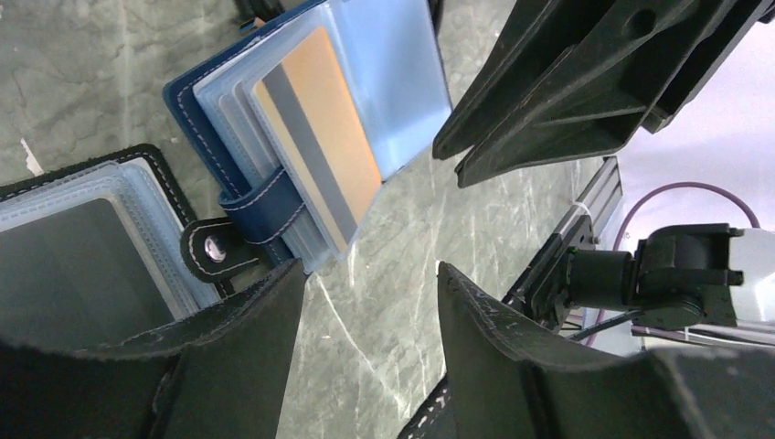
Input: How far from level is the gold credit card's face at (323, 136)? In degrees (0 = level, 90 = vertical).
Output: 18°.
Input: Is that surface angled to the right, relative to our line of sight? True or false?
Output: True.
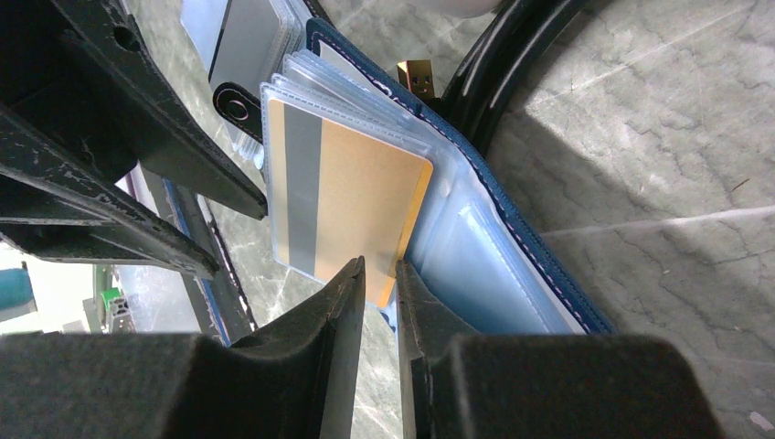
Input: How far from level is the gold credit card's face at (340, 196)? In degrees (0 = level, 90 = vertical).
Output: 33°.
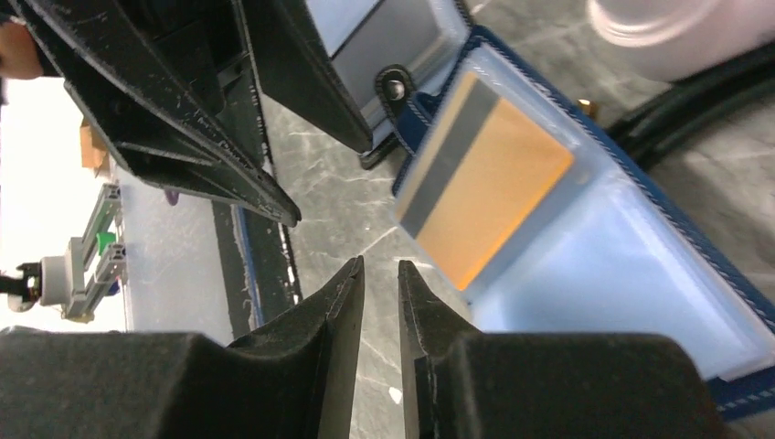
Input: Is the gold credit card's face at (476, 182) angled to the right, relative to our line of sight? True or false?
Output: False.
